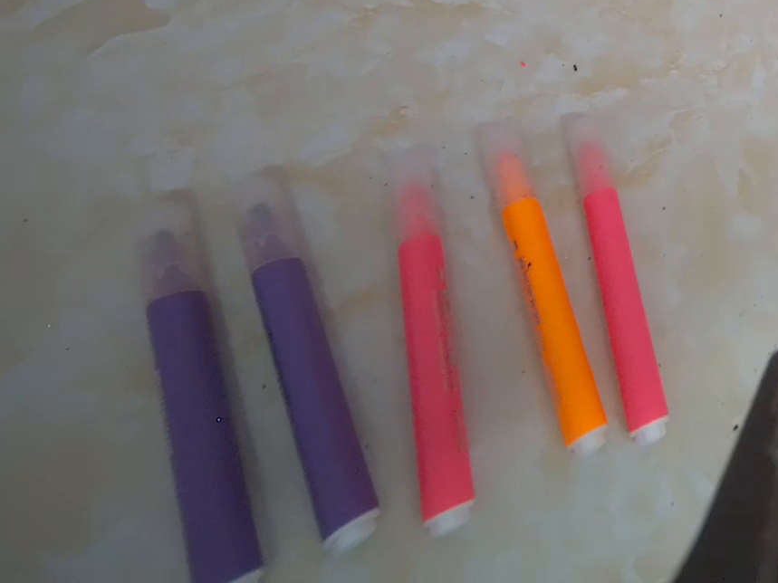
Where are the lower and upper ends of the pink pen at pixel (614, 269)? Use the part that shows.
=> (654, 441) and (578, 113)
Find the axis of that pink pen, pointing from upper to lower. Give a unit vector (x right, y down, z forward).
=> (0.15, 0.93, -0.33)
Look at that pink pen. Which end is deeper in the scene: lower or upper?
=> Upper.
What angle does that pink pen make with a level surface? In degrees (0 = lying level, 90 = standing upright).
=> 2 deg.
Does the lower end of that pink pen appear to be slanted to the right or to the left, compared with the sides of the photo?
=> Right.
